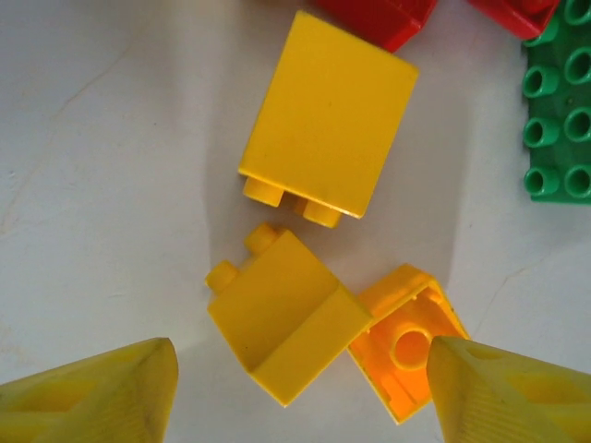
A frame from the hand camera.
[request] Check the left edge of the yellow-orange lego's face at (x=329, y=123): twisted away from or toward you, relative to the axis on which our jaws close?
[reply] toward me
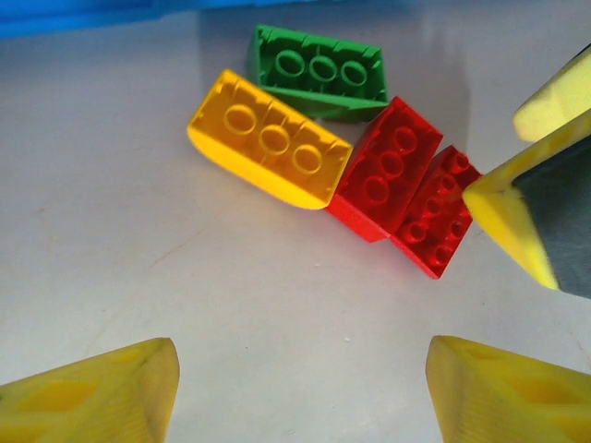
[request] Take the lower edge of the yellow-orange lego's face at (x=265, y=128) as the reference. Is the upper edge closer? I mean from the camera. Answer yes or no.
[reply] no
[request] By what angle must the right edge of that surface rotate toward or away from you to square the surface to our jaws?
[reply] turn it toward me by 22 degrees
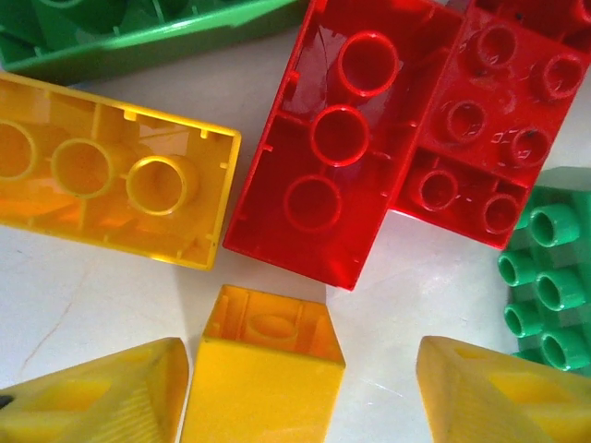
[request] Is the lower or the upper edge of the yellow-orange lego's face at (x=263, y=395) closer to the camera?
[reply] the upper edge
